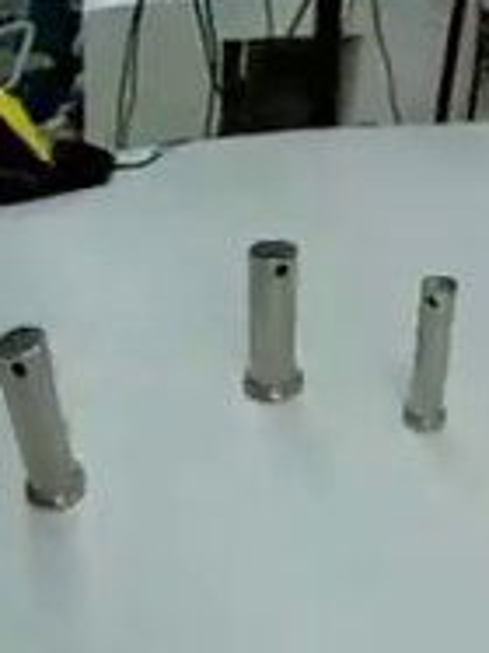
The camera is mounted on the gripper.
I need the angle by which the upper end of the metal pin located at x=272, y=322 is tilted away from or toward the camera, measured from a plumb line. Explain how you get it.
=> Ends: upper x=272, y=242; lower x=274, y=403
Axis, lower to upper (right, down, forward): [-0.04, -0.87, -0.49]
Up: [-0.04, -0.86, -0.50]
Result: Away by 1°.
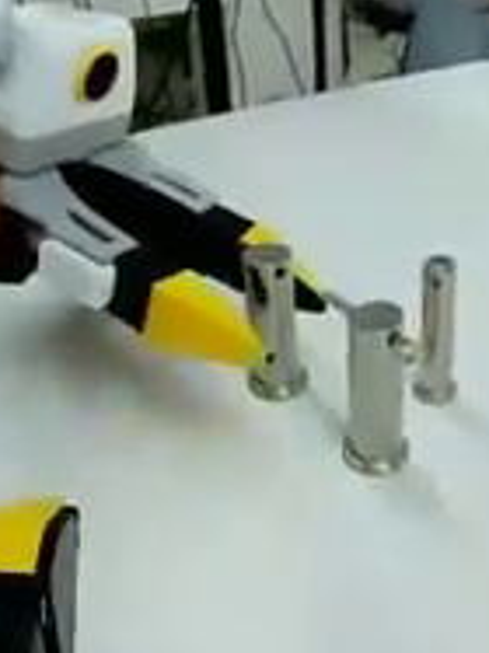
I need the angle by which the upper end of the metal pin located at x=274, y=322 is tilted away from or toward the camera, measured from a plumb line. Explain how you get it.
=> Ends: upper x=265, y=244; lower x=284, y=400
Axis, lower to upper (right, down, forward): [-0.12, -0.83, -0.54]
Up: [-0.09, -0.83, -0.55]
Result: 0°.
